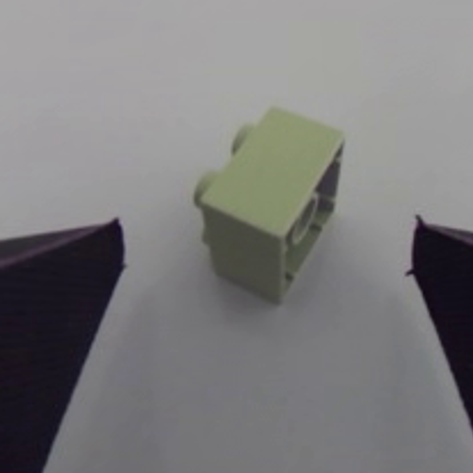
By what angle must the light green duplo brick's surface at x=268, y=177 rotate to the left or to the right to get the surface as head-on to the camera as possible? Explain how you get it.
Normal (right, down, forward): x=-0.06, y=-0.48, z=-0.88
Result: turn it right by 1 degree
